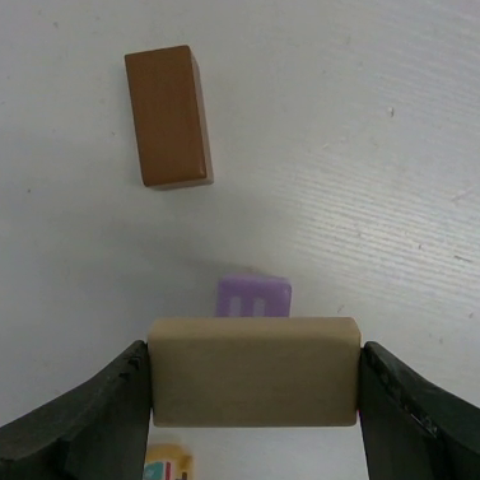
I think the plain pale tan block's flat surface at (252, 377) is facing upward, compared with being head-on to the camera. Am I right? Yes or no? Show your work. Normal (right, down, forward): (-0.07, 0.15, -0.99)
Result: no
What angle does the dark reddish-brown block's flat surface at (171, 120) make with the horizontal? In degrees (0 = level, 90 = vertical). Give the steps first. Normal (right, down, forward): (-0.05, 0.02, -1.00)
Up: (-0.07, 0.02, -1.00)
Result: 1 degree
